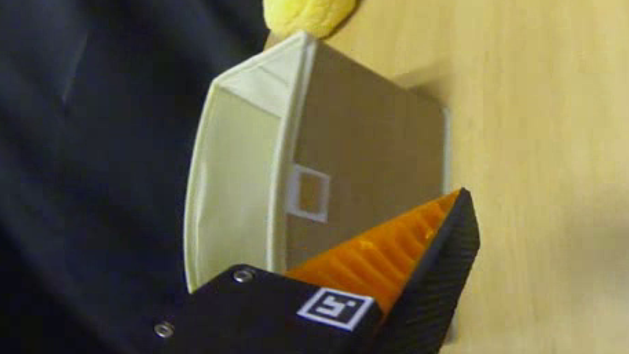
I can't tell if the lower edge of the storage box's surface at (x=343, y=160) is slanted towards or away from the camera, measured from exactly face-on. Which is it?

Towards

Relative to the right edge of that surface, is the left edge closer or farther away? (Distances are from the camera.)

Closer

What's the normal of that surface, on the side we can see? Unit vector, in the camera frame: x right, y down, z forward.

x=0.54, y=-0.11, z=-0.83

